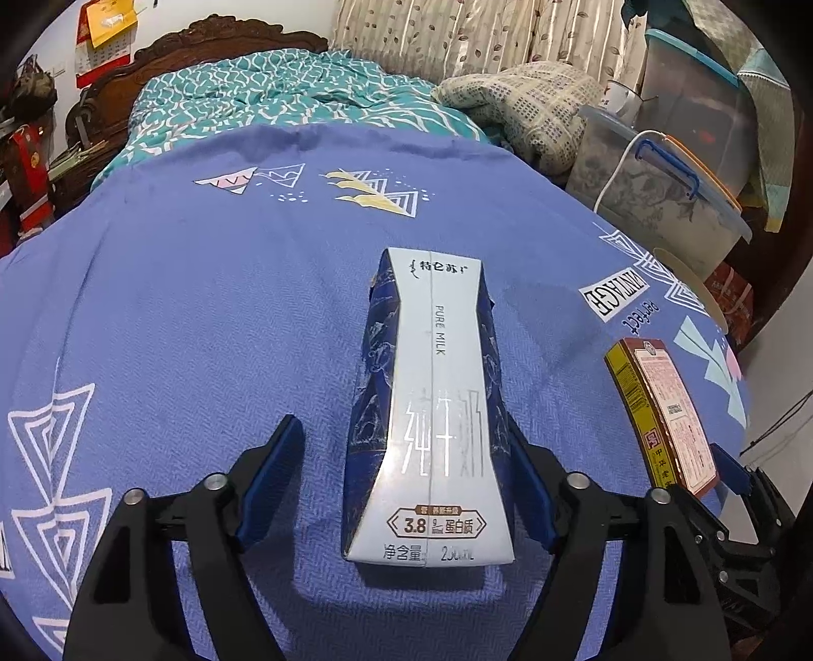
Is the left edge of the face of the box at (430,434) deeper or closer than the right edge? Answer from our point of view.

Closer.

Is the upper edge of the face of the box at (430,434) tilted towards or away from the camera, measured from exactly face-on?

Away from the camera.

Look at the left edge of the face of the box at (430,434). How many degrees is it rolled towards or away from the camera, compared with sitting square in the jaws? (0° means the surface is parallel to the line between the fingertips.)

Towards the camera by 4°.

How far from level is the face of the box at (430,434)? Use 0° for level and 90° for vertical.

5°.

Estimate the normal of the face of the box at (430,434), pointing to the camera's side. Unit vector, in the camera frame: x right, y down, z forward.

(0.11, -0.62, -0.78)

